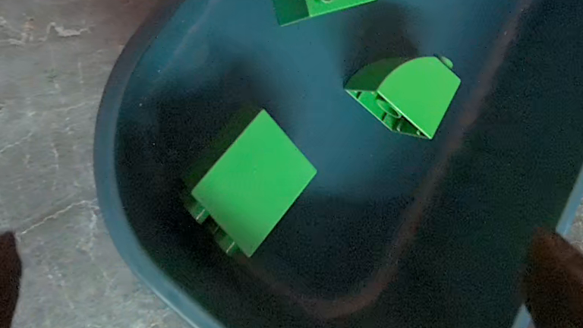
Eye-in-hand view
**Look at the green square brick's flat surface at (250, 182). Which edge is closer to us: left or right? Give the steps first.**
Normal (right, down, forward): [0.33, 0.16, -0.93]
Result: Left

